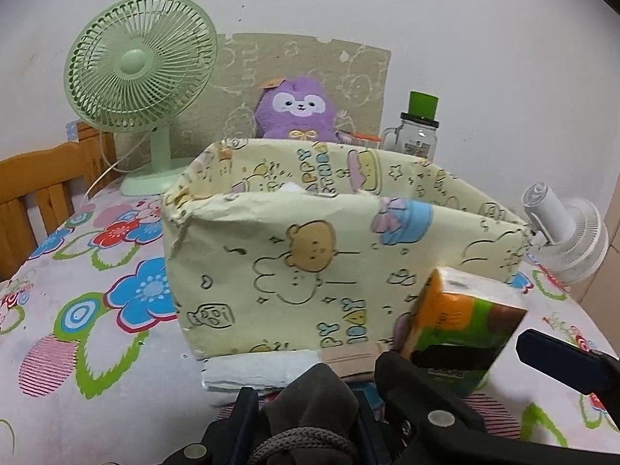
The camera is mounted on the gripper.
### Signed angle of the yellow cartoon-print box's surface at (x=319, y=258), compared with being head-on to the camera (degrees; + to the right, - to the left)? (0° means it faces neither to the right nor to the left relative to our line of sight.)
12

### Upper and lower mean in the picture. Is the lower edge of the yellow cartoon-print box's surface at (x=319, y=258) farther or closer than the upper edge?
Farther

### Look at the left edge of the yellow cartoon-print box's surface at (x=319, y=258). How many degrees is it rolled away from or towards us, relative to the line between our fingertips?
7° towards us

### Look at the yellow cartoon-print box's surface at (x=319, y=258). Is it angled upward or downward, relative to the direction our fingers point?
Downward

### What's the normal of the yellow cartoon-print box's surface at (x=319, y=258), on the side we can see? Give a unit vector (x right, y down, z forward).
x=0.16, y=0.48, z=-0.86

